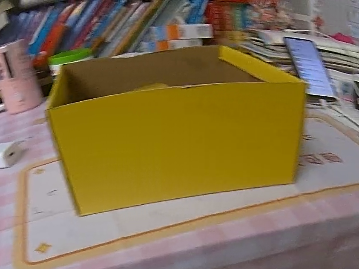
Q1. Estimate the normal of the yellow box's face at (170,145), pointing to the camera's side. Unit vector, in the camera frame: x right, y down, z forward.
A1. [0.26, 0.41, -0.87]

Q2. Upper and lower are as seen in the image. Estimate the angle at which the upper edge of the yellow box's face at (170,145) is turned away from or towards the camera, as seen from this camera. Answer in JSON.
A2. {"direction": "towards", "degrees": 27}

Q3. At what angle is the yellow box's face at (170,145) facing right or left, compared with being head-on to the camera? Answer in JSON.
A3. {"direction": "right", "degrees": 15}

